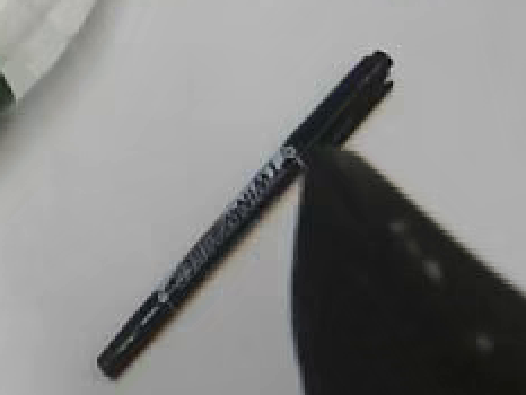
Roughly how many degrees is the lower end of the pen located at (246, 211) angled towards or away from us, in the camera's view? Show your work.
Ends: lower (102, 370); upper (388, 56)
Axis, upper to lower (right, down, forward): [-0.66, 0.71, -0.26]
Result: 14 degrees towards us
